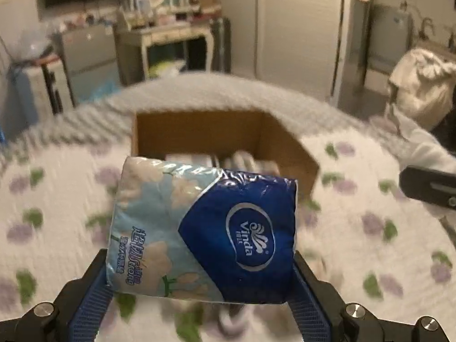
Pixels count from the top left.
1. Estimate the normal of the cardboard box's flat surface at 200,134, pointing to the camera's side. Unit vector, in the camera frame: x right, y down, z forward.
(0.33, 0.45, -0.83)
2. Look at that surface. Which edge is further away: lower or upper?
lower
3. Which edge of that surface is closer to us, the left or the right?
left
